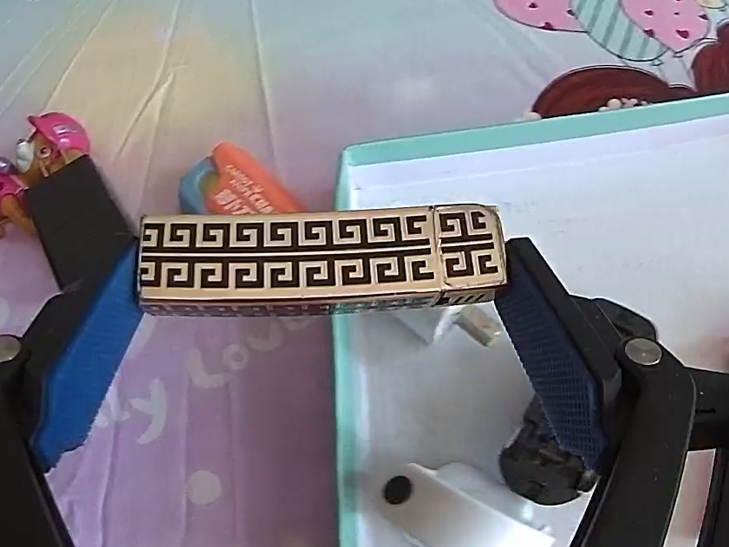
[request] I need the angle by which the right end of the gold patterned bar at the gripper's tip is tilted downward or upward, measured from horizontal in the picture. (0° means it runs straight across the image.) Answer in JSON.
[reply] {"direction": "up", "degrees": 5}
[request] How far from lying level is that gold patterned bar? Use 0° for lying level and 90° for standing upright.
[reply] 6°
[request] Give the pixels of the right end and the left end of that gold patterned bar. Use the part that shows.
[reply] x=503, y=243 and x=137, y=273
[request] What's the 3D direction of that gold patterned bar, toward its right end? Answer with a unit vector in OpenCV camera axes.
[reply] x=0.99, y=-0.10, z=0.09
